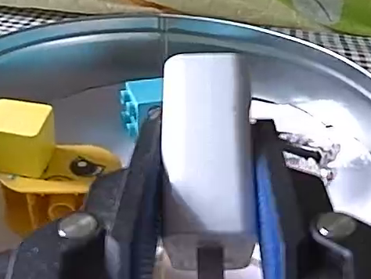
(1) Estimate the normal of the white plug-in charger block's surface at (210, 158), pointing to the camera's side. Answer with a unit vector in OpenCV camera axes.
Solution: x=-0.03, y=-0.41, z=-0.91
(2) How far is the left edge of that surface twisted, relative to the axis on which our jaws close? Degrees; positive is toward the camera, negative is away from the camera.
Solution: 0
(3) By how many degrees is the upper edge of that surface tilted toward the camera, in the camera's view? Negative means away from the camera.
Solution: -22
